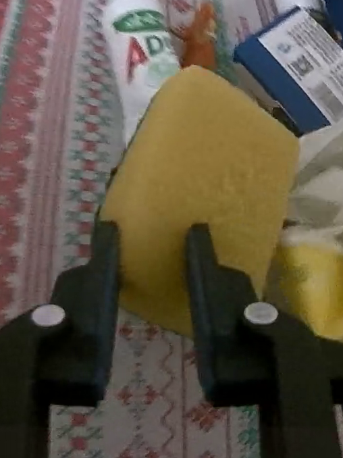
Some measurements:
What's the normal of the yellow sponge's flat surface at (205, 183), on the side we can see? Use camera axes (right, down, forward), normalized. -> x=0.44, y=-0.13, z=-0.89
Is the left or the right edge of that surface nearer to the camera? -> left
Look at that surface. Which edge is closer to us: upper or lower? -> lower
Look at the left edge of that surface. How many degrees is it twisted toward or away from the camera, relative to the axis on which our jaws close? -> 23° toward
